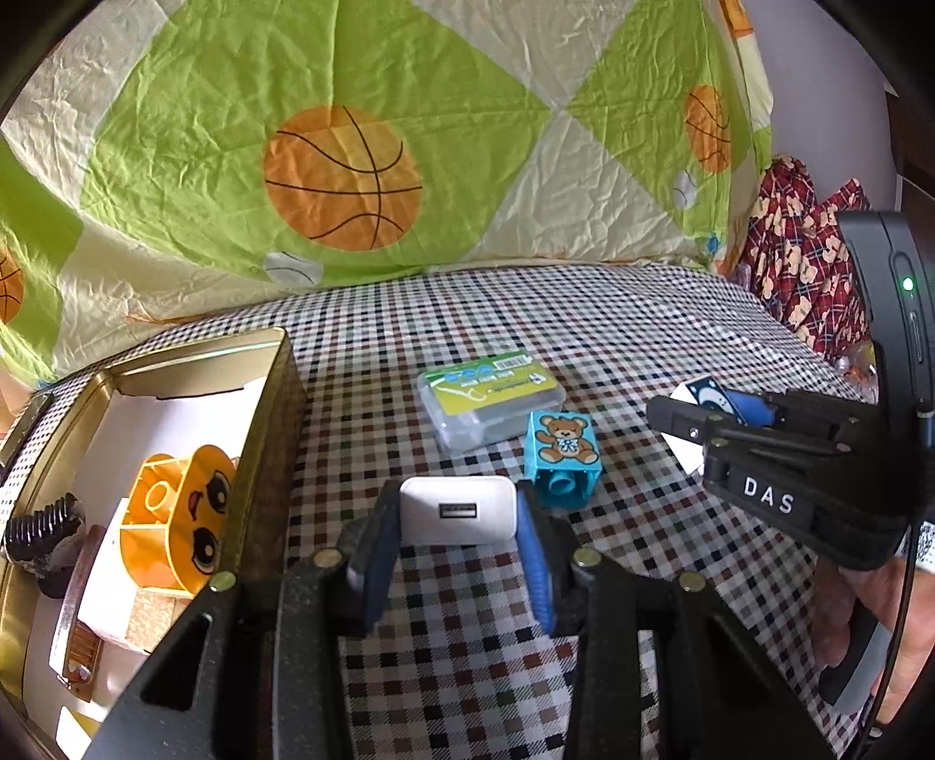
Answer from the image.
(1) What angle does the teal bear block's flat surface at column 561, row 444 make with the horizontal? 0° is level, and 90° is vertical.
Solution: 1 degree
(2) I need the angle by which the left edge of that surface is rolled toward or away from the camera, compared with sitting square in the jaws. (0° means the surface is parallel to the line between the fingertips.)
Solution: Away by 1 degree
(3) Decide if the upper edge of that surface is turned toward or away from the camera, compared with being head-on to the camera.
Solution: Away
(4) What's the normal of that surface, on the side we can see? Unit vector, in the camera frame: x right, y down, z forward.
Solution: (0.02, -0.81, -0.59)
